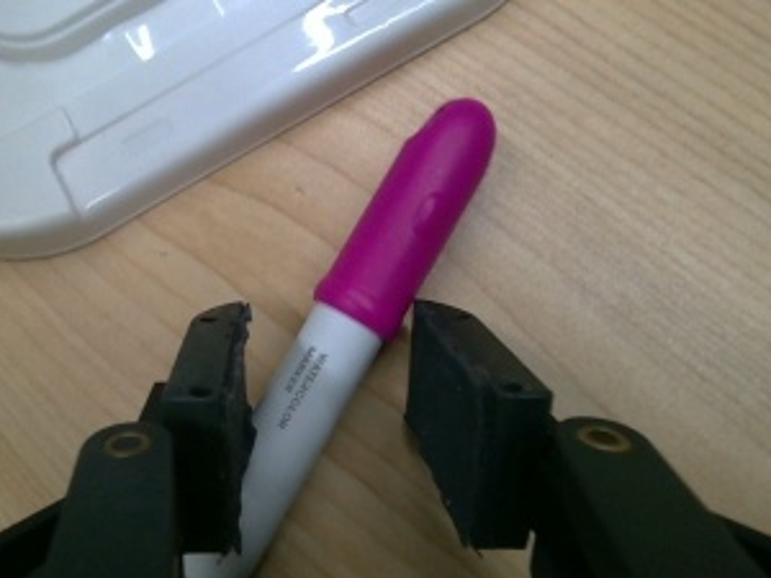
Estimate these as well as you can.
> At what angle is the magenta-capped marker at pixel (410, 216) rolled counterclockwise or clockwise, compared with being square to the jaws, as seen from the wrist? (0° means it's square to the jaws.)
CW by 32°.
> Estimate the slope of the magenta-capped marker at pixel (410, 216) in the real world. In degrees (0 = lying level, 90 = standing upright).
4°.
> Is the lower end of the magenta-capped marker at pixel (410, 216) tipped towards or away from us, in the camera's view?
Towards.
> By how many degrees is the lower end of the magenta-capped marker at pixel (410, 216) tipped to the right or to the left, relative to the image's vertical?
Left by 31°.
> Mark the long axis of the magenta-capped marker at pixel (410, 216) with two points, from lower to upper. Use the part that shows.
(348, 319) and (479, 101)
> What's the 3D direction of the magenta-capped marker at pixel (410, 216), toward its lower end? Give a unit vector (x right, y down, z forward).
(-0.51, 0.86, -0.11)
